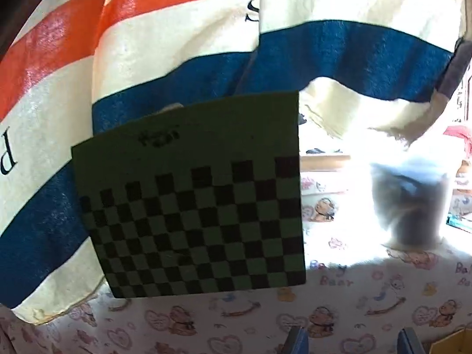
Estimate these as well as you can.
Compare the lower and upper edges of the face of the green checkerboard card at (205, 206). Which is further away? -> Lower.
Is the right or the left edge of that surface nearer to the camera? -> Right.
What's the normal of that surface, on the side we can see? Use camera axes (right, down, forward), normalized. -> x=-0.19, y=0.23, z=-0.96
